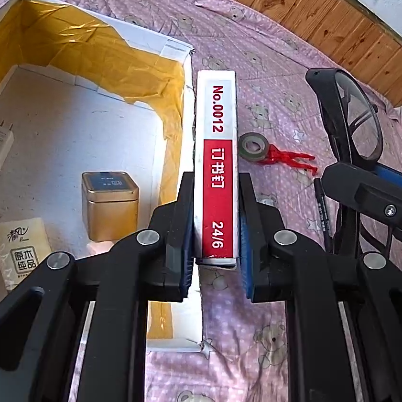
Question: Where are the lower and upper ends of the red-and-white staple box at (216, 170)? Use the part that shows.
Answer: (214, 268) and (217, 70)

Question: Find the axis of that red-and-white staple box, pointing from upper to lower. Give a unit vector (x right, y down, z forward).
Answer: (-0.02, 1.00, -0.05)

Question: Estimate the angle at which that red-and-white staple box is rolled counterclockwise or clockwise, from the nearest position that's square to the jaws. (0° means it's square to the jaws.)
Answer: CW by 1°

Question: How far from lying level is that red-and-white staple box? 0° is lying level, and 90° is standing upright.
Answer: 21°

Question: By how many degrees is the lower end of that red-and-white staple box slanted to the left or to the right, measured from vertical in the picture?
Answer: left by 1°

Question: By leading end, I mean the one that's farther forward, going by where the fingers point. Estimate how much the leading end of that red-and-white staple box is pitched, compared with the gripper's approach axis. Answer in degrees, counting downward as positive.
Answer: -53

